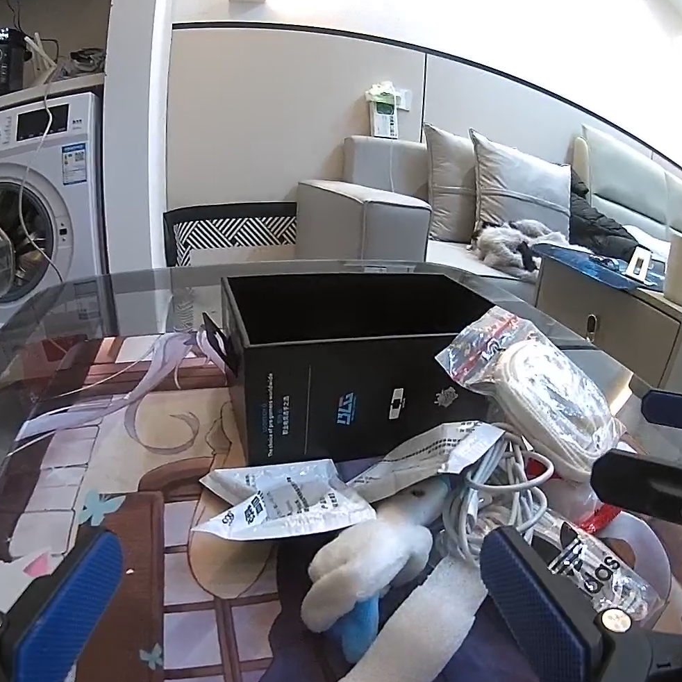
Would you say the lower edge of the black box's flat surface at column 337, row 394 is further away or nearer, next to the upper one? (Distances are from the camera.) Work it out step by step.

Normal (right, down, forward): (0.33, 0.39, -0.86)
Result: Further away.

